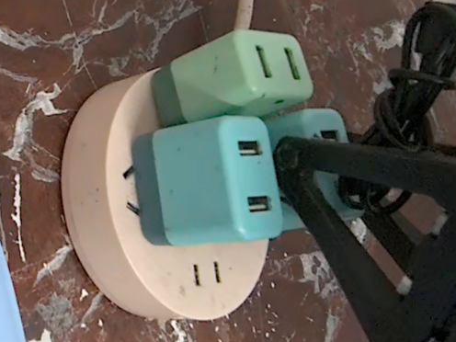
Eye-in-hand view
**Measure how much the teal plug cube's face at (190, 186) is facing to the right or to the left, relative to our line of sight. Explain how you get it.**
Normal (right, down, forward): (-0.47, 0.05, -0.88)
Result: left by 31°

